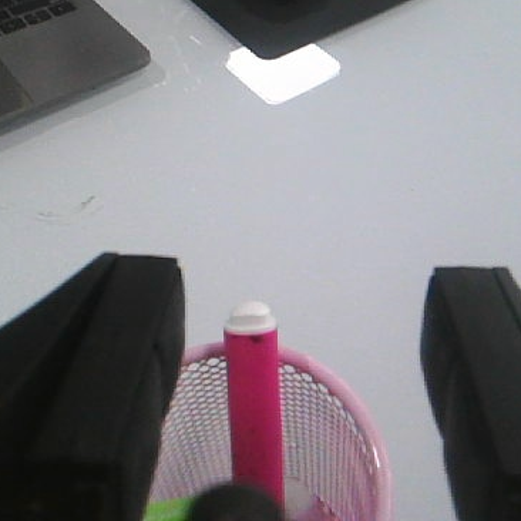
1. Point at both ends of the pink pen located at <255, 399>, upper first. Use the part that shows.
<251, 302> and <259, 507>
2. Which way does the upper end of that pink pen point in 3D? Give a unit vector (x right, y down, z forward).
(-0.04, -0.92, -0.40)
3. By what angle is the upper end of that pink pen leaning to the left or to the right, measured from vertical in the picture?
2 deg left
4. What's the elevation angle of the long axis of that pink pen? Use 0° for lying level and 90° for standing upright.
61 deg
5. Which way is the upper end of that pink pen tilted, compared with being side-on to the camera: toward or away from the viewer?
Toward
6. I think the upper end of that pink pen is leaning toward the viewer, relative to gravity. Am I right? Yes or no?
No
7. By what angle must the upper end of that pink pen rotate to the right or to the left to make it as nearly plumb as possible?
Turn it 7 deg left
